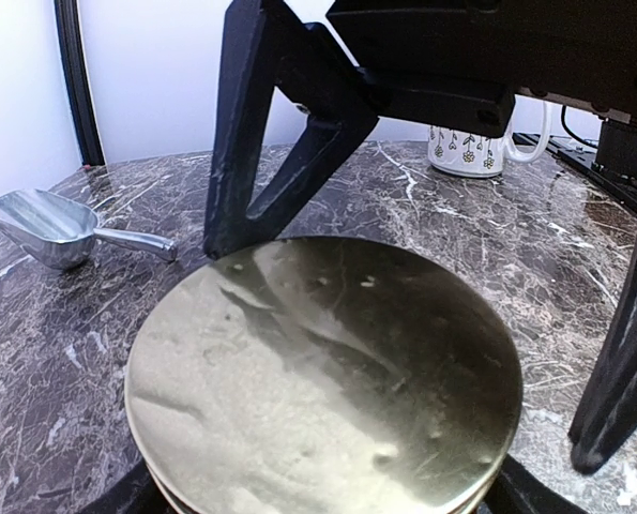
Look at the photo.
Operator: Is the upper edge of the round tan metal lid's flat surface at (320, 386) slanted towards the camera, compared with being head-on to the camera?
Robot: no
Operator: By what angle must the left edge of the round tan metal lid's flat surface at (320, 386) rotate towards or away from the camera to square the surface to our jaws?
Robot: 0 degrees
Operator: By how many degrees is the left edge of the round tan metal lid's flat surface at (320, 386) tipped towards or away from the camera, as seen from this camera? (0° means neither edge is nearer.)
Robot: away from the camera by 1 degree
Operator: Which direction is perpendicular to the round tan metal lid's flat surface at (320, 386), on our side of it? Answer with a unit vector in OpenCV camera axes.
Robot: x=-0.02, y=-0.83, z=-0.56
